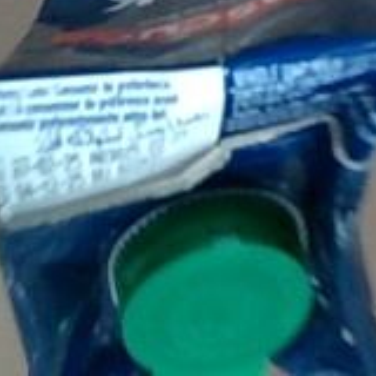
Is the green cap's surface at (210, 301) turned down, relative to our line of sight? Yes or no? Yes
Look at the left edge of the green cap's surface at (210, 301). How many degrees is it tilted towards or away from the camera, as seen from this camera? Towards by 6°
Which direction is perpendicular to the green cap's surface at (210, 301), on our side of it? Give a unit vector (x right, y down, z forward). [0.06, 0.54, -0.84]
